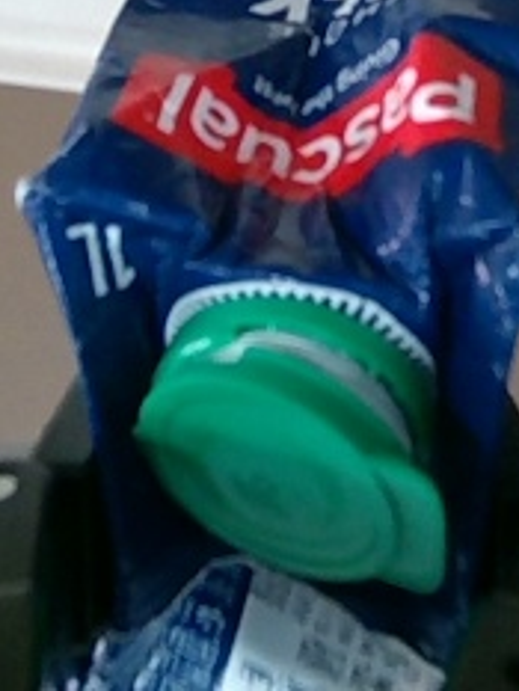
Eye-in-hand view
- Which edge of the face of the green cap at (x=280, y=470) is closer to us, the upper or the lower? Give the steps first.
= Normal (right, down, forward): x=-0.37, y=0.67, z=-0.64
Result: upper
